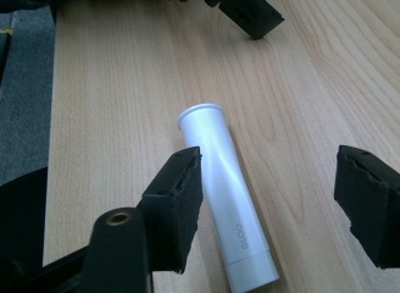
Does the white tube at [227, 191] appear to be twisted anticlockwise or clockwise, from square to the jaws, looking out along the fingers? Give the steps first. Ends: upper [201, 104]; lower [255, 287]
Axis, lower to upper (right, down, forward): x=-0.23, y=-0.87, z=0.44
Fingers: x=0.16, y=-0.31, z=0.94
Result: anticlockwise
